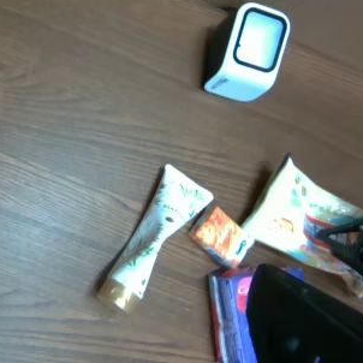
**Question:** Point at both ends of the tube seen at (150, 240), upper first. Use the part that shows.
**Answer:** (190, 176) and (108, 305)

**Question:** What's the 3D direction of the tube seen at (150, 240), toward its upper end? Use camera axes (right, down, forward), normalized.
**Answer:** x=0.45, y=-0.73, z=0.52

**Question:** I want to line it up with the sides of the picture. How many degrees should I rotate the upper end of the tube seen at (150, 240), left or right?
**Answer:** Turn it 33 degrees left.

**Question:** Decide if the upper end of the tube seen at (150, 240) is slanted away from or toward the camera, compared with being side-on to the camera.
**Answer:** Away.

